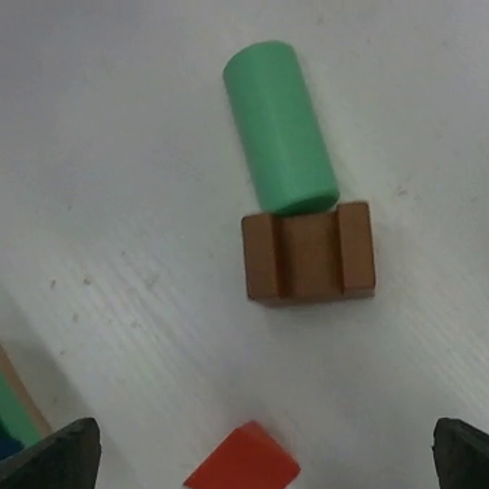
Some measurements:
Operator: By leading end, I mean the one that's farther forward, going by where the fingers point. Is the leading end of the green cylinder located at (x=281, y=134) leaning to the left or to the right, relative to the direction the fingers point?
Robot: Left.
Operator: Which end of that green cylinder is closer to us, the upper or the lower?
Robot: Lower.
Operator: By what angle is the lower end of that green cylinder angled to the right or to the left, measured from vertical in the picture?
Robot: 15 degrees right.
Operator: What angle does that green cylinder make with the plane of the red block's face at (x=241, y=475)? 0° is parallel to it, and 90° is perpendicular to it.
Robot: 34 degrees.
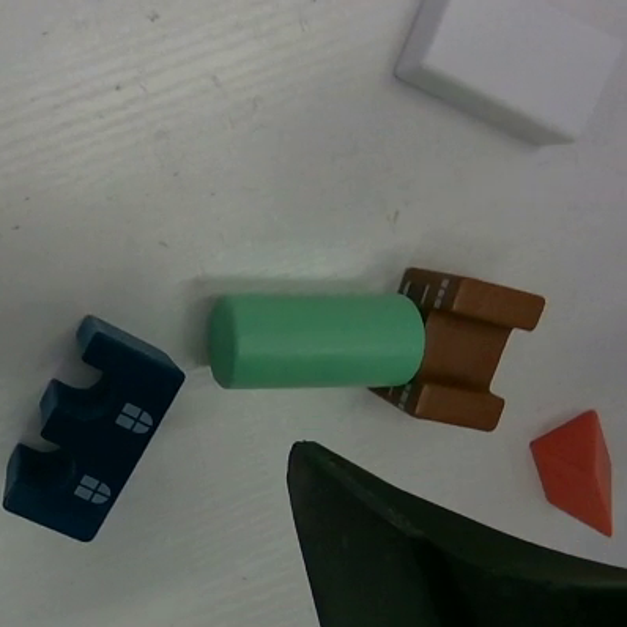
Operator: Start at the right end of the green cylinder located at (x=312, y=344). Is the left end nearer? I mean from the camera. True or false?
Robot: True.
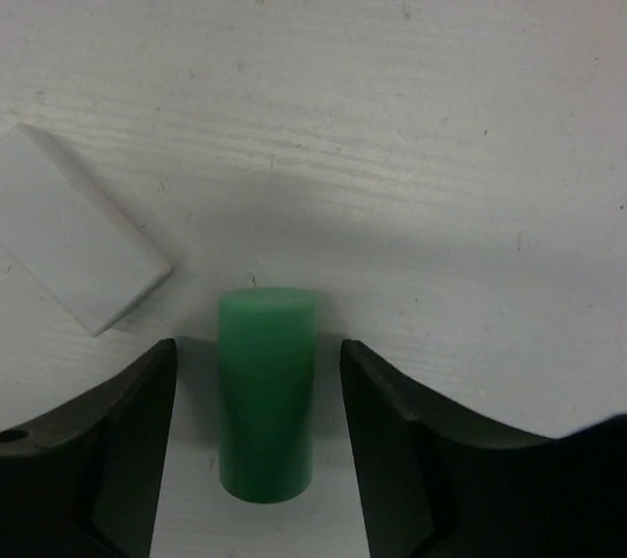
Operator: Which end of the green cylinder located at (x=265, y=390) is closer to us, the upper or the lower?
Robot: Upper.
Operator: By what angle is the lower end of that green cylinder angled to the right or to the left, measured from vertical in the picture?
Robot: 1 degree right.
